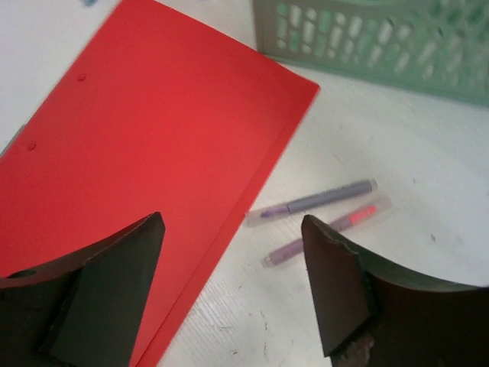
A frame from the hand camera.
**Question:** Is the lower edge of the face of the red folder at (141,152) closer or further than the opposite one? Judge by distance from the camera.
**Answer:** closer

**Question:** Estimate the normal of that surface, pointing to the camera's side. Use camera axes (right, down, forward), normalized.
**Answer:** x=-0.06, y=-0.20, z=-0.98

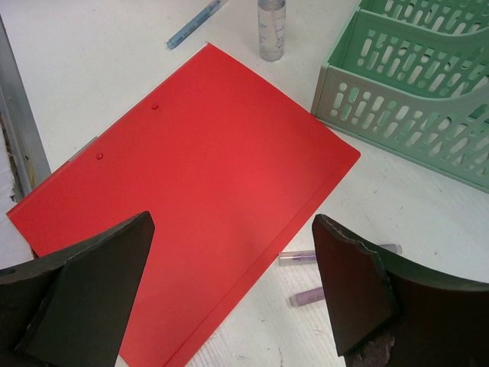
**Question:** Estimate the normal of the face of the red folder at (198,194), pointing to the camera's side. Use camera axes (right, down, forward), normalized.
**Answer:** x=-0.02, y=-0.34, z=-0.94

